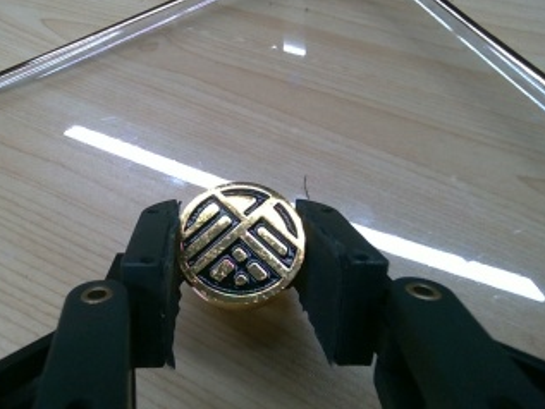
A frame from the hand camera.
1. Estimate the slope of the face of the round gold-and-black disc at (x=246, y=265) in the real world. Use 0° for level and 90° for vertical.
9°
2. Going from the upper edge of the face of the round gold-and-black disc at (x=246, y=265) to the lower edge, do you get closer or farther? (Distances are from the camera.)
Closer
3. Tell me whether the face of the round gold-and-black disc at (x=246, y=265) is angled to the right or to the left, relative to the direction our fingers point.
To the left
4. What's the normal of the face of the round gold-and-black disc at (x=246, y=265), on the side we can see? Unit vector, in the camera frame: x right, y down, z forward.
x=0.01, y=-0.33, z=-0.95
